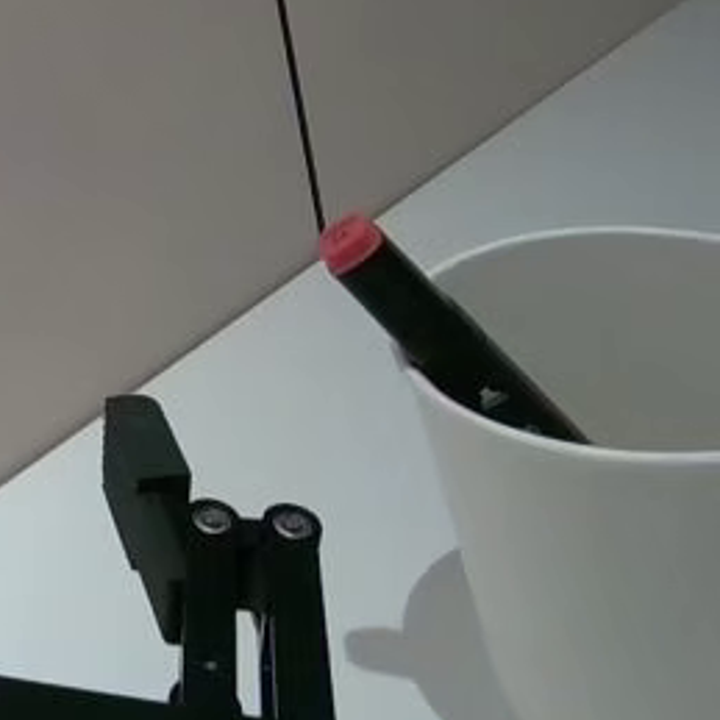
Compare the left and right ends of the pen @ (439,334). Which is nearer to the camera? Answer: The left end
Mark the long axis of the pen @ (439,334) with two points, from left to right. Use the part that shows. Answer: (327,228) and (566,455)
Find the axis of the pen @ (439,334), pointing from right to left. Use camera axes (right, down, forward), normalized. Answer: [-0.55, -0.54, -0.64]
